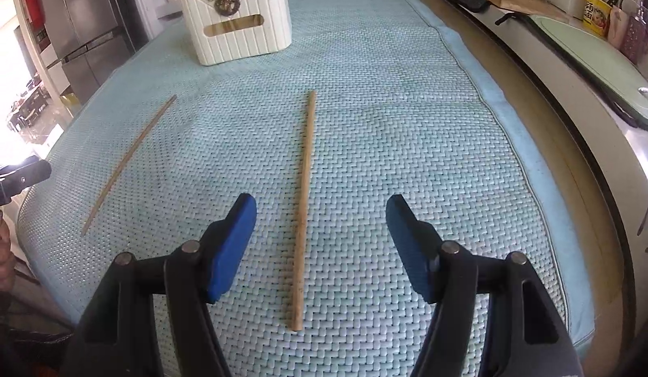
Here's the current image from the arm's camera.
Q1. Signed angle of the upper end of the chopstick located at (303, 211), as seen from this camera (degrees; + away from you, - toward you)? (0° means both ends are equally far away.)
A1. 36

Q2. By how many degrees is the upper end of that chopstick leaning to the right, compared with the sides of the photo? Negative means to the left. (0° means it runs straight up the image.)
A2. 4

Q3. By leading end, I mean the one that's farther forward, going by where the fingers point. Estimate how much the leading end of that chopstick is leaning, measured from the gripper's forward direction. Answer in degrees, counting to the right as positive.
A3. 2

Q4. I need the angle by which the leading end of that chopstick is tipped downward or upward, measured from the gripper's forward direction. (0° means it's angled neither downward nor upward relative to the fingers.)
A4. 29° up.

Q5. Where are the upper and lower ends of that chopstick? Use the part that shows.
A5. (312, 90) and (295, 331)

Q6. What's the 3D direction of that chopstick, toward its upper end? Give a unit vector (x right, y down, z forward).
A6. (0.02, -0.84, 0.54)

